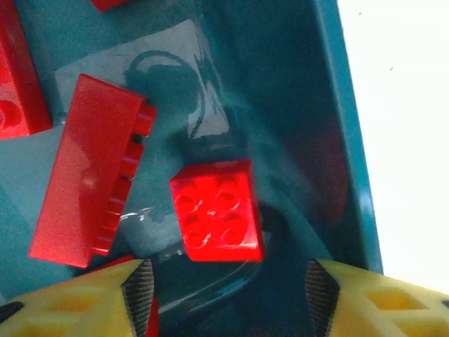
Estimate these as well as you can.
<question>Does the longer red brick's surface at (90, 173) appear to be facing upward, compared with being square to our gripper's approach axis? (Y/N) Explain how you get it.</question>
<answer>Normal (right, down, forward): (0.17, 0.25, -0.95)
Fingers: (0.01, -0.43, 0.90)
Result: Y</answer>
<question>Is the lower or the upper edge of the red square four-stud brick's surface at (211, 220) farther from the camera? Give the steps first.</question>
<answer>Normal (right, down, forward): (0.01, 0.17, -0.99)
Result: the lower edge</answer>
